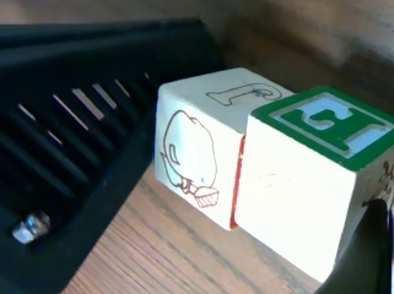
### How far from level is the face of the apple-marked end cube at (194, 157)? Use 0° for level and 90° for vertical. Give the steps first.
Normal (right, down, forward): [-0.79, 0.30, -0.54]
Up: [-0.78, 0.31, -0.54]
Result: 0 degrees

